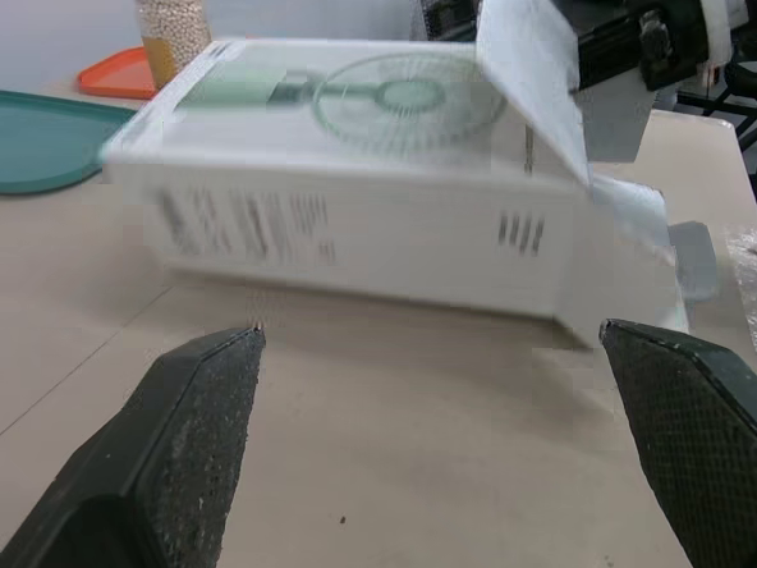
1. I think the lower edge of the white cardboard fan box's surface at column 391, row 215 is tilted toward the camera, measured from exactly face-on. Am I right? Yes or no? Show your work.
Normal (right, down, forward): x=-0.24, y=0.61, z=-0.76
Result: no
